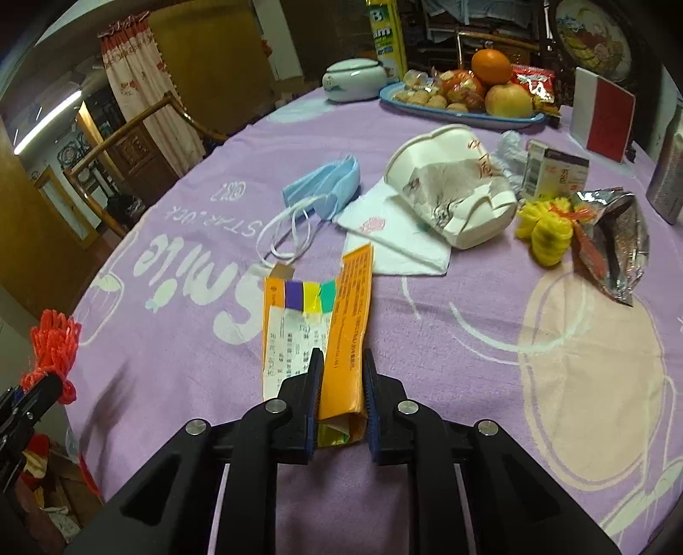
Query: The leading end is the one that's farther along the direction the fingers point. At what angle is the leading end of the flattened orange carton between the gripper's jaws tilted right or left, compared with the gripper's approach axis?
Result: right by 7°
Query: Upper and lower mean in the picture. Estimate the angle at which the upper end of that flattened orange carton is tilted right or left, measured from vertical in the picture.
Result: right by 7°
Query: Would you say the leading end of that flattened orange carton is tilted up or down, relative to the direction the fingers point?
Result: up
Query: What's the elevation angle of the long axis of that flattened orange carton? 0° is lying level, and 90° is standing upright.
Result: 12°
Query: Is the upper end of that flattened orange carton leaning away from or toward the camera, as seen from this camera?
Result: away
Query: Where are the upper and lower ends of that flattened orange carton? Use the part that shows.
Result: column 359, row 242 and column 335, row 423
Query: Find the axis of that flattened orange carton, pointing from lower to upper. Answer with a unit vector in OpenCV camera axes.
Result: [0.12, -0.65, 0.75]
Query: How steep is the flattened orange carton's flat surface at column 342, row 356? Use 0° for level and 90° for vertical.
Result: 27°
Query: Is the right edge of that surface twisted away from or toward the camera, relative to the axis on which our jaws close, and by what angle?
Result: toward by 33°
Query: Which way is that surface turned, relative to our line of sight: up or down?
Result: up
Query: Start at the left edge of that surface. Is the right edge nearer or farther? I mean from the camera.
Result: nearer
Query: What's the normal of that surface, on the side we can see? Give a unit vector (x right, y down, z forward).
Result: [-0.55, -0.68, -0.48]
